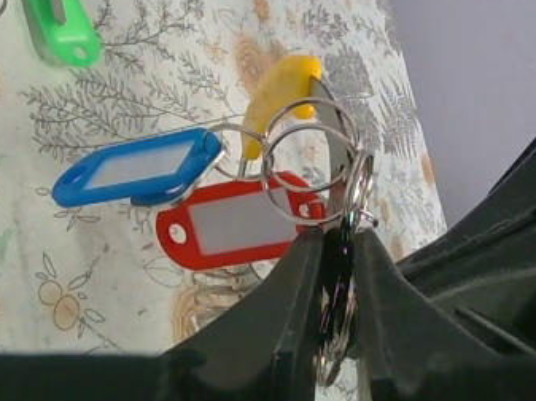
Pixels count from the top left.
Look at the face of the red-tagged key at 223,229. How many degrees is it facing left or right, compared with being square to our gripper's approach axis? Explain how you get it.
Normal (right, down, forward): [-0.30, 0.28, -0.91]
Fingers: [0.08, -0.80, 0.59]
Result: 13° left
